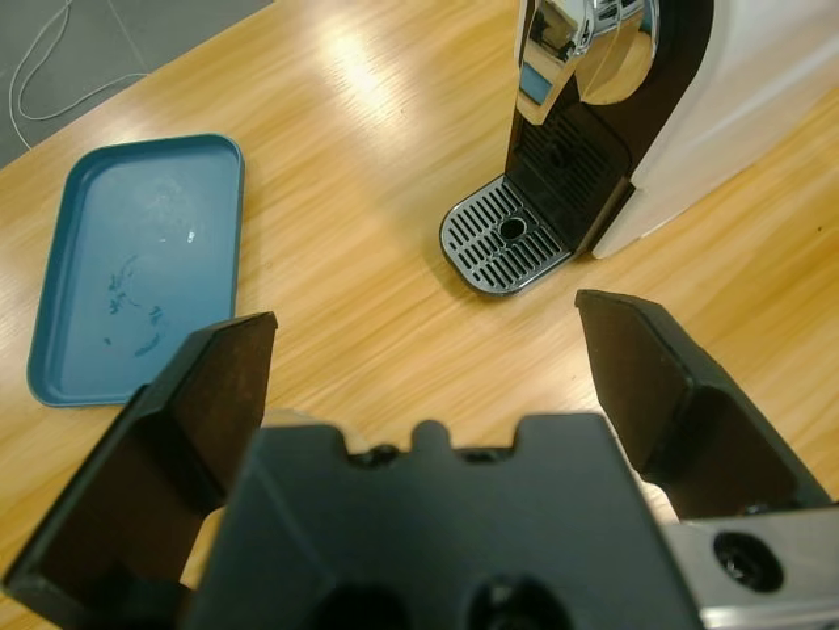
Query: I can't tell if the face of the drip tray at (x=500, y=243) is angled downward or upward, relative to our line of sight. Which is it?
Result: up
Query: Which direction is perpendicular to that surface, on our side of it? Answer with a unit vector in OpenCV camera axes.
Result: x=-0.09, y=-0.29, z=-0.95
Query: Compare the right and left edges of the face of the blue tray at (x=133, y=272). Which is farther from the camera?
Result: left
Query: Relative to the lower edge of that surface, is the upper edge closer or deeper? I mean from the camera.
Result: deeper
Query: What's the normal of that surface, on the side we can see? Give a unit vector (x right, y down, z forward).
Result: x=-0.10, y=-0.29, z=-0.95
